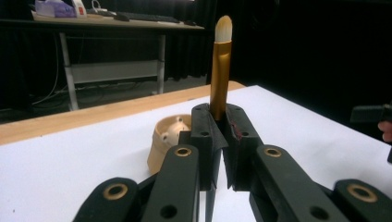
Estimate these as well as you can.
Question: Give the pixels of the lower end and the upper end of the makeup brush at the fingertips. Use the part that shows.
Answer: (217, 120) and (225, 16)

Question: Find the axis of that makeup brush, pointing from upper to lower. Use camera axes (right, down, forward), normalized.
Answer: [-0.04, 0.93, 0.35]

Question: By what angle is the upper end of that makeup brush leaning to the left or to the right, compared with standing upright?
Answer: left by 7 degrees

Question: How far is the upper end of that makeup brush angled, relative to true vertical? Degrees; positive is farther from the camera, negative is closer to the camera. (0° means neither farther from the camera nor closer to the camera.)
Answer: 8

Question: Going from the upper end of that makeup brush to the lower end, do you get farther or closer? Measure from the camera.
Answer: farther

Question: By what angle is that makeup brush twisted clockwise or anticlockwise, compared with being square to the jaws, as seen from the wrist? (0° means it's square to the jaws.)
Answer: clockwise by 2 degrees

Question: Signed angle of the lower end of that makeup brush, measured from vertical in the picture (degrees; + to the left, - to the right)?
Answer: 5

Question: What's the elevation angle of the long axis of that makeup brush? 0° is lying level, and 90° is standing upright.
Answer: 80 degrees

